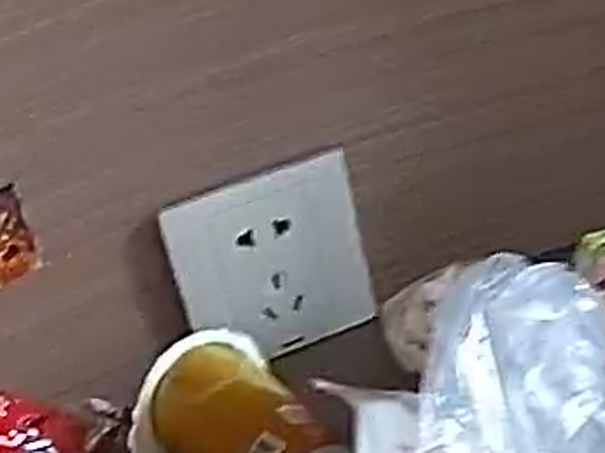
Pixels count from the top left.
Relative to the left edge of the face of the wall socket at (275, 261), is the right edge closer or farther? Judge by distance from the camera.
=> farther
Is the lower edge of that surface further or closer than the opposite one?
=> further
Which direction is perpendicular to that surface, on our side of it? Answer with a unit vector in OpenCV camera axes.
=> x=0.23, y=0.25, z=-0.94
